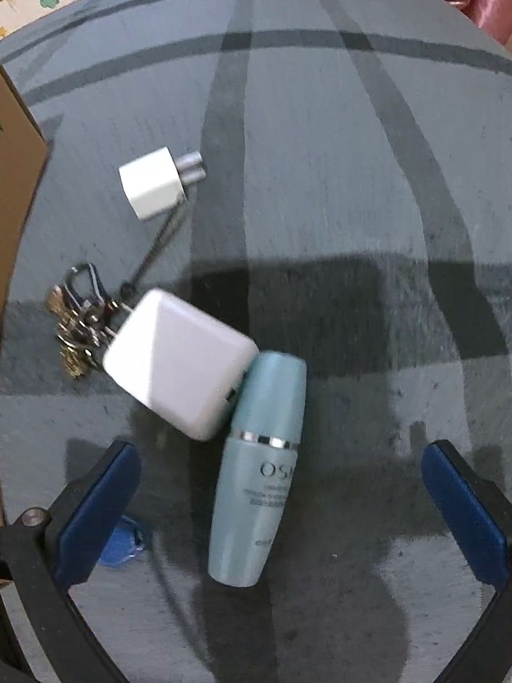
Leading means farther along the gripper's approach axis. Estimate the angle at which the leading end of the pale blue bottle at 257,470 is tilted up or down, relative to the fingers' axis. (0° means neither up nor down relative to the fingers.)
58° up
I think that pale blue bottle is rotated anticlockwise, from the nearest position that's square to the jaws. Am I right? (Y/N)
N
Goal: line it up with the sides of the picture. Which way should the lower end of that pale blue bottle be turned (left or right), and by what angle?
turn it 11° right
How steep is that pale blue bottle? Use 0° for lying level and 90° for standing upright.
1°
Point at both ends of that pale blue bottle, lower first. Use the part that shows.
235,587 and 279,352
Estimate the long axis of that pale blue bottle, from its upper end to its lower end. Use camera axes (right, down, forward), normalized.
x=-0.20, y=0.94, z=-0.28
